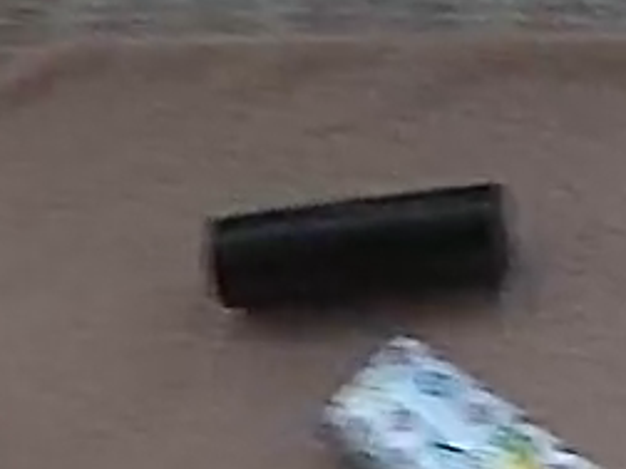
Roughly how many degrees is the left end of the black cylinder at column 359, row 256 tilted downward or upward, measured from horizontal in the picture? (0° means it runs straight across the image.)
7 degrees down
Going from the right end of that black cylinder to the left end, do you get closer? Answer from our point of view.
no
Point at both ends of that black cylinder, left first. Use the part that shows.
column 206, row 276 and column 513, row 237
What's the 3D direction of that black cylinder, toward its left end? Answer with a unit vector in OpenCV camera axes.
(-0.95, 0.12, 0.27)
